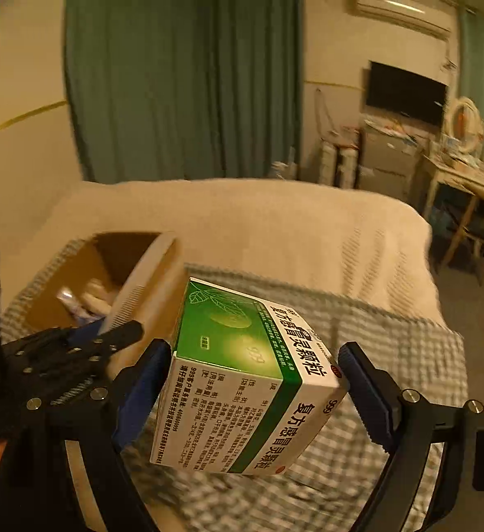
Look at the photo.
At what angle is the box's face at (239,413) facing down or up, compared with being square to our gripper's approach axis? 2° down.
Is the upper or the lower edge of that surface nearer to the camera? The upper edge.
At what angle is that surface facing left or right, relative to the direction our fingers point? 9° right.
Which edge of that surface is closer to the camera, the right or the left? The left edge.
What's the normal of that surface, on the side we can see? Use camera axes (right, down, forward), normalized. (0.10, 0.26, -0.96)
